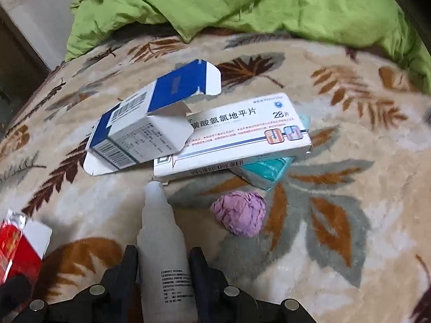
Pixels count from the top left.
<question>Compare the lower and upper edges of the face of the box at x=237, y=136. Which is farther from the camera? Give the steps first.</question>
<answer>Normal (right, down, forward): x=-0.18, y=-0.46, z=-0.87
Result: upper</answer>
